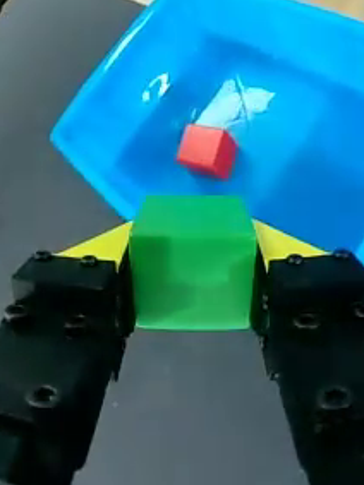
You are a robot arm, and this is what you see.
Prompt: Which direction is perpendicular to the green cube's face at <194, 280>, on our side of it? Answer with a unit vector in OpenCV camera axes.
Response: x=-0.06, y=0.37, z=-0.93

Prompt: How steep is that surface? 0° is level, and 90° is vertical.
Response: 36 degrees.

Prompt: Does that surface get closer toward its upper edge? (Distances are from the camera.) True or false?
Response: True.

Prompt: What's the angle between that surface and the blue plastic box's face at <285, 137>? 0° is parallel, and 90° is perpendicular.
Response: 36 degrees.

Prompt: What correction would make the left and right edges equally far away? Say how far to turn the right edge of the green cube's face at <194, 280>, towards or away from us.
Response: Turn it away from us by 2 degrees.

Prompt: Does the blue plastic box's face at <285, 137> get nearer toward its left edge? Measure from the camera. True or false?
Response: False.

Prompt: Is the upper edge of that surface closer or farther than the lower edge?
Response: Farther.

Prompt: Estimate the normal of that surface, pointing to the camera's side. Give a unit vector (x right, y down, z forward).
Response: x=-0.45, y=-0.11, z=-0.89

